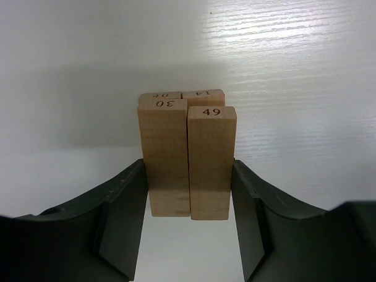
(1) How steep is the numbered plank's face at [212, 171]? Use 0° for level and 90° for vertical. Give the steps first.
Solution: Normal (right, down, forward): (-0.05, 0.53, -0.84)
Up: (0.01, 0.44, -0.90)
Result: 7 degrees
